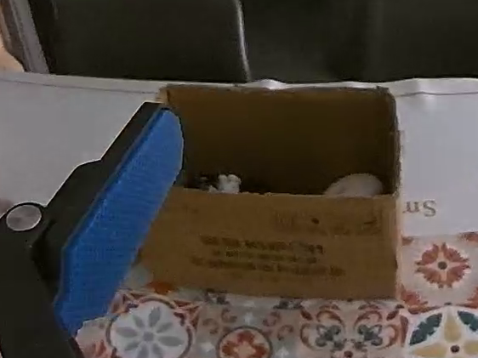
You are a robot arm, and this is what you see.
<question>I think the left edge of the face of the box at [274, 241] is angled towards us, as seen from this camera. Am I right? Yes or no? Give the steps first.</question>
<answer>Normal (right, down, forward): x=-0.22, y=0.72, z=-0.67
Result: No.</answer>
